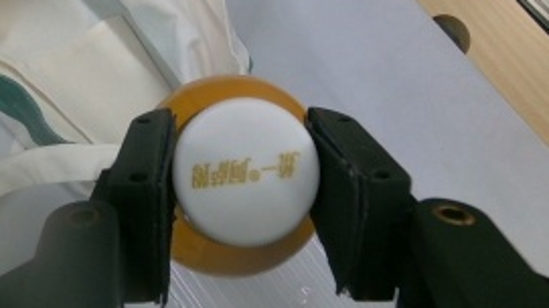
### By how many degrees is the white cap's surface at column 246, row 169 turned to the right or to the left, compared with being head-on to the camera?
10 deg right.

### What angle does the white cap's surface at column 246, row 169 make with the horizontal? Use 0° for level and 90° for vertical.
4 deg.

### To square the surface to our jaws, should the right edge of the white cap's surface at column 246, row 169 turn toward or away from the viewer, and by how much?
Turn it 4 deg toward the viewer.

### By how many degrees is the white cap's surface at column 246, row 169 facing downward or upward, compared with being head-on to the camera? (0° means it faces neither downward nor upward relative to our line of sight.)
2 deg down.

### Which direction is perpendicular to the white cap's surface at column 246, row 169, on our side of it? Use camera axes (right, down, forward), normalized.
(0.23, 0.00, -0.97)

